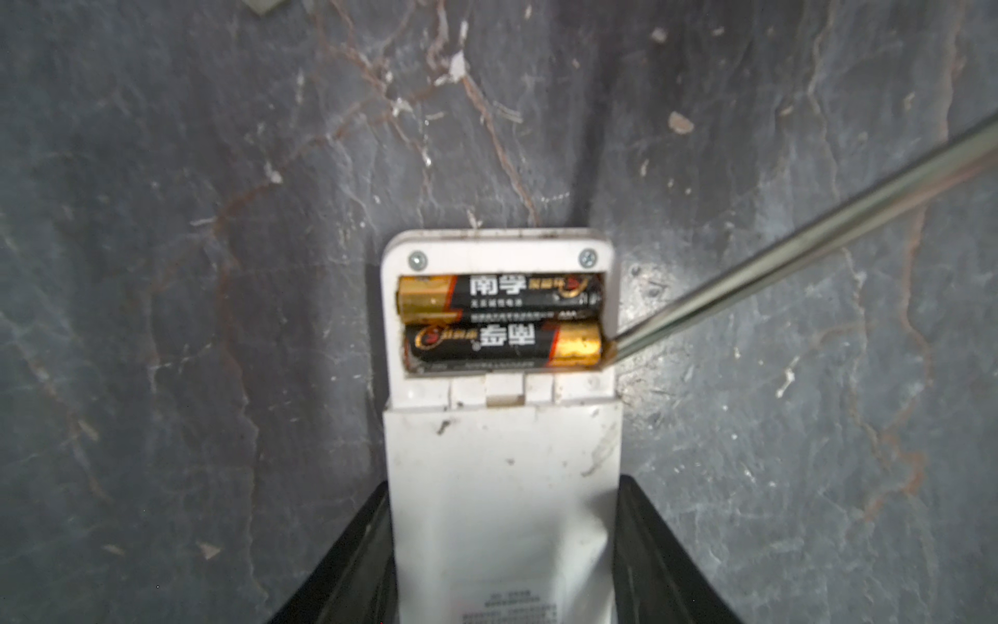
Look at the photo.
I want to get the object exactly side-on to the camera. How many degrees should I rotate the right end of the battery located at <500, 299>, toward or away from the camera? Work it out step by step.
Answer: Ends: right <602, 298>; left <396, 301>
Axis, left to right (right, down, forward): x=1.00, y=-0.02, z=0.09
Result: Turn it toward the camera by 6°
